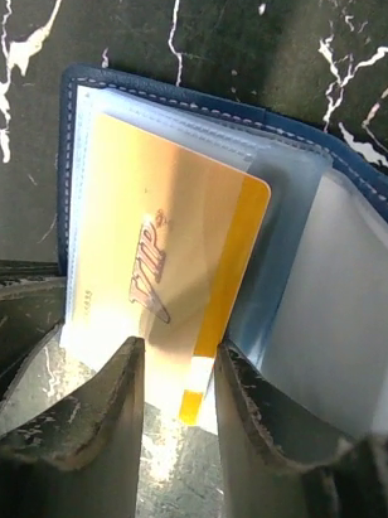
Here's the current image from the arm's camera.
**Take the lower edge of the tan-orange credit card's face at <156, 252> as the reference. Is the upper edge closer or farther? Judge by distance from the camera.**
Closer.

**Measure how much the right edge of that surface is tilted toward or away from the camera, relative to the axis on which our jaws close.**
Toward the camera by 28°.

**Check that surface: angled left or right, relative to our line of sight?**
Left.

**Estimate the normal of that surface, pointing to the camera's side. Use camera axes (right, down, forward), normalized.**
x=-0.46, y=0.38, z=-0.80

